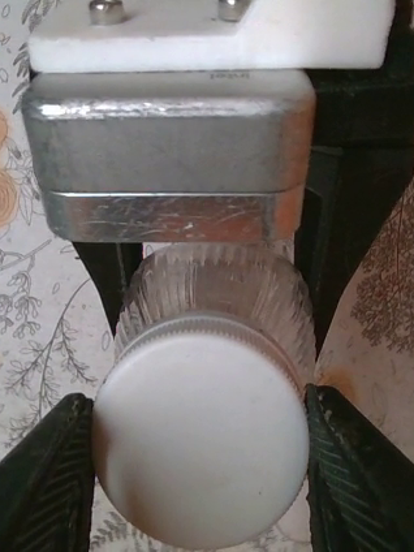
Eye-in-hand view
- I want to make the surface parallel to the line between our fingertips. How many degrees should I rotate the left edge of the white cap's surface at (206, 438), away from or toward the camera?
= Turn it toward the camera by 3 deg.
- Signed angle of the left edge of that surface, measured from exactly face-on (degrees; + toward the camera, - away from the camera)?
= -2
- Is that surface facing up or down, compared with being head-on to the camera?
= Down.
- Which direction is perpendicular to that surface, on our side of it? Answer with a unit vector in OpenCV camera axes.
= x=-0.02, y=0.20, z=-0.98
